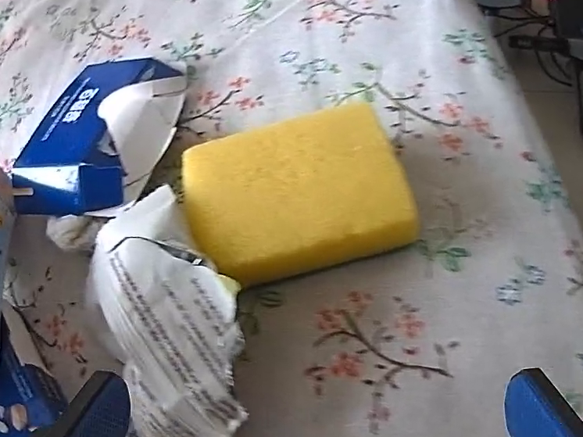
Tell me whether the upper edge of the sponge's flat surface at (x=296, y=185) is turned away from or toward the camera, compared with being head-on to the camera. away
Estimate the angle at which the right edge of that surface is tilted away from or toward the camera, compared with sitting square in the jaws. toward by 5°
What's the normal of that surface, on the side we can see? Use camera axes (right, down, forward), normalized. [-0.13, -0.43, -0.90]
